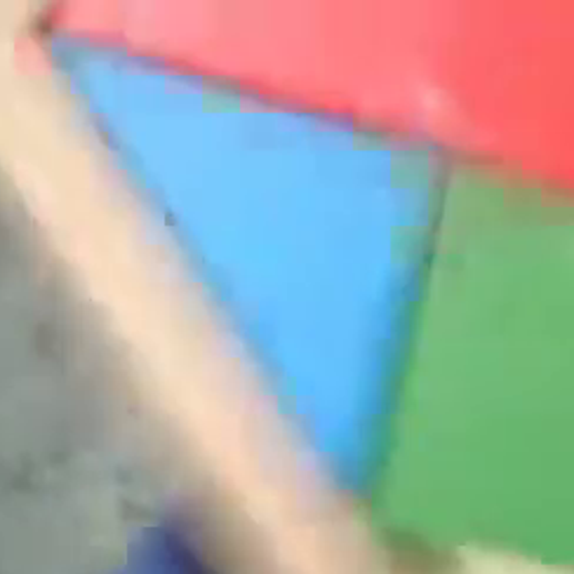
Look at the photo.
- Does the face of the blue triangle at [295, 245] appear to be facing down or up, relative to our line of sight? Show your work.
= Normal (right, down, forward): (-0.31, 0.23, -0.92)
Result: Down.
